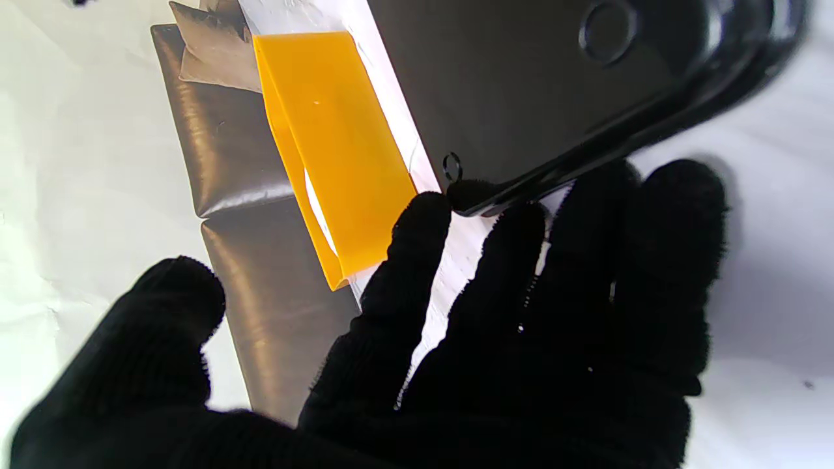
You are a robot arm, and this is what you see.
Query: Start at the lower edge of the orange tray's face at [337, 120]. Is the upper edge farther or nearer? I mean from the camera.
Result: farther
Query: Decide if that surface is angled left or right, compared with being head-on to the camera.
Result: right
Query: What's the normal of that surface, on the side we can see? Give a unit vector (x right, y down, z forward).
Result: x=0.34, y=-0.29, z=-0.90
